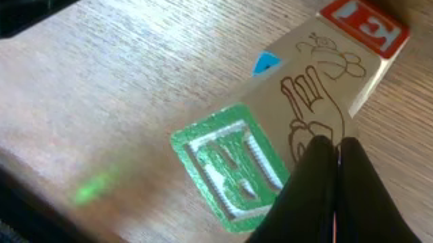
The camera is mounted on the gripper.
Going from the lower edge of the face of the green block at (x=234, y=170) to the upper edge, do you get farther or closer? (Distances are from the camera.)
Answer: closer
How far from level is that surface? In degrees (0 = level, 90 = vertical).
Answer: 8 degrees
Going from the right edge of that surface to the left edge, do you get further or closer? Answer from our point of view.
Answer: further
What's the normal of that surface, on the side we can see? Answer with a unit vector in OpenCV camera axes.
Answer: x=-0.58, y=0.35, z=-0.73
